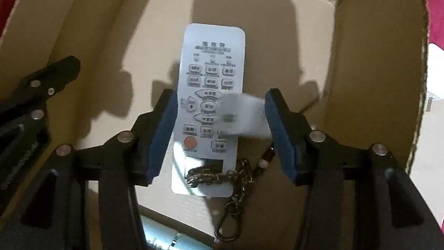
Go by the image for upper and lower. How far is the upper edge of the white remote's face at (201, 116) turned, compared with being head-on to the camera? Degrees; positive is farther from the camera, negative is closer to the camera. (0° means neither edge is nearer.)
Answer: -8
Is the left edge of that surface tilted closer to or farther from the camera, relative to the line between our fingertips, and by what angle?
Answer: 4 degrees farther.
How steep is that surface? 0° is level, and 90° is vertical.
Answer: 6 degrees.
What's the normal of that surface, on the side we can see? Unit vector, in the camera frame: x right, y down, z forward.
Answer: [-0.06, 0.17, -0.98]
